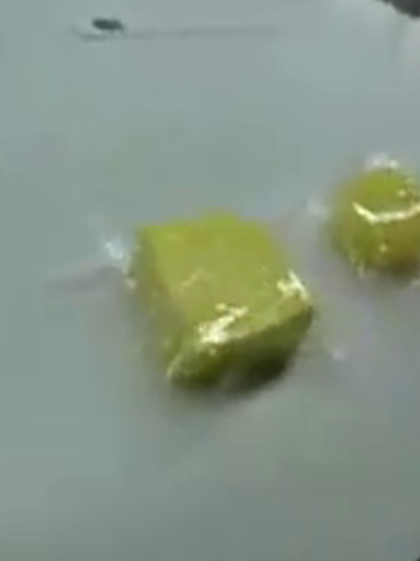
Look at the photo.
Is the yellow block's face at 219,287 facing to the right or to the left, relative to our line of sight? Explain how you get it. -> Normal (right, down, forward): x=0.22, y=-0.61, z=-0.76
Result: to the right
